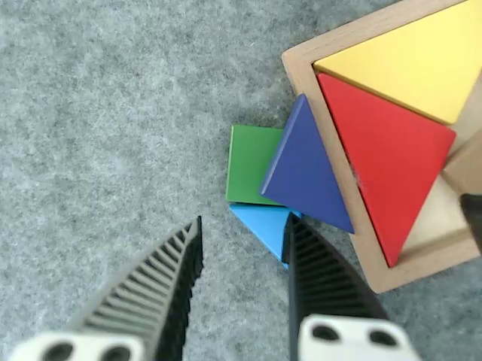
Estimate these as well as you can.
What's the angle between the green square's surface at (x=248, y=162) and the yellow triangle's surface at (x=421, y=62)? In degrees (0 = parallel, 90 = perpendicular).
17 deg
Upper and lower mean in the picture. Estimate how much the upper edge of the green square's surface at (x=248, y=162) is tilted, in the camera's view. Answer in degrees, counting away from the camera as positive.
7
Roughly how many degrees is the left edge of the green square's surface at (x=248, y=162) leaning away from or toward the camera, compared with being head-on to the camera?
8 deg toward
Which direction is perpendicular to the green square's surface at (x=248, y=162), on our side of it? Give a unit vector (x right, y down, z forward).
(0.11, -0.07, -0.99)
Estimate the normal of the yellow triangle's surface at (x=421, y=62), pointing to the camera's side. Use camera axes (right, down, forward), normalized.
(-0.08, 0.15, -0.98)
